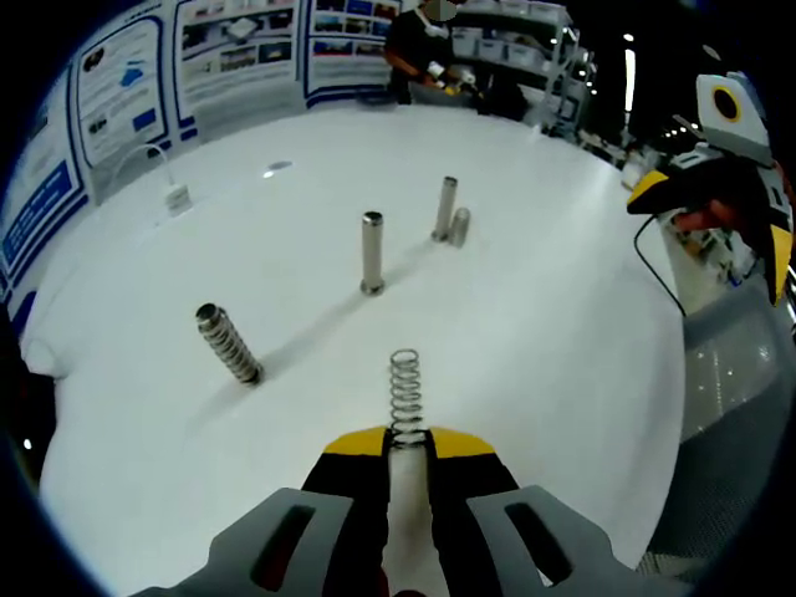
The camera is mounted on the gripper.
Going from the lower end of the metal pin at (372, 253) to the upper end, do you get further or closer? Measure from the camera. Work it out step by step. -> Ends: upper (372, 212); lower (372, 295)
Axis, lower to upper (right, down, forward): [0.06, -0.67, -0.74]
Result: Closer.
